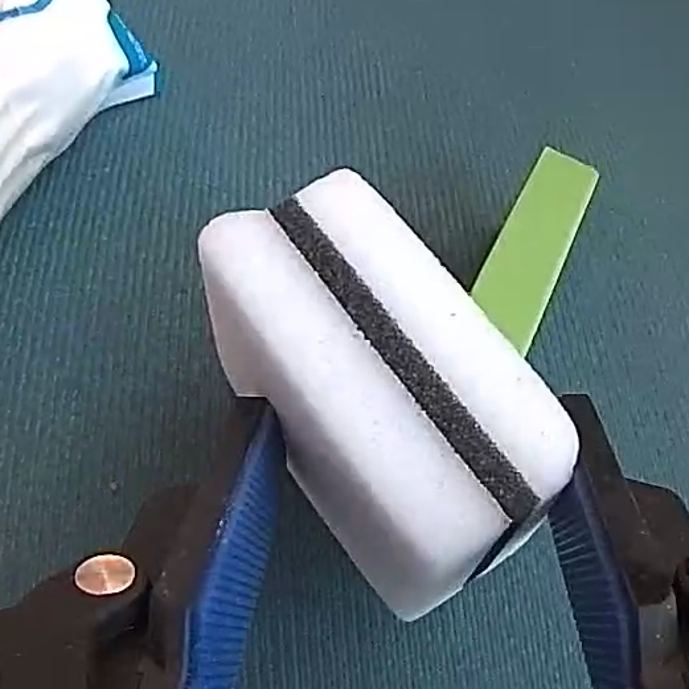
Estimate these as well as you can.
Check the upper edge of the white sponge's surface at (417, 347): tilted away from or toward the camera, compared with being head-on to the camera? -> away
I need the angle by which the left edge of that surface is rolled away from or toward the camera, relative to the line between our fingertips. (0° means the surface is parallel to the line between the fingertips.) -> 0 degrees
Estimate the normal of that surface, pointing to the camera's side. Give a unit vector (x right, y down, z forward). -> (-0.06, -0.42, -0.90)
